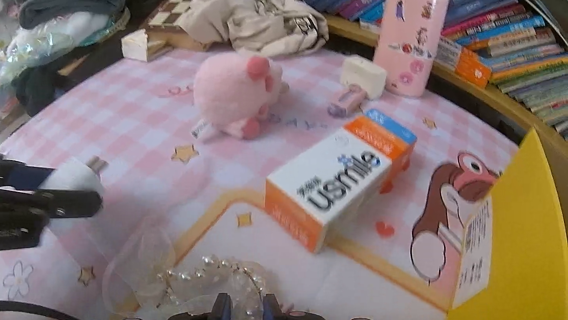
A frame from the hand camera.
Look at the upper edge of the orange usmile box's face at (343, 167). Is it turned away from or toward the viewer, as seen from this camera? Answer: away from the viewer
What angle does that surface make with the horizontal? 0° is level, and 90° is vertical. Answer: 1°
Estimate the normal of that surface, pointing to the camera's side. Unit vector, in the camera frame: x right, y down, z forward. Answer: (0.07, -0.72, -0.69)
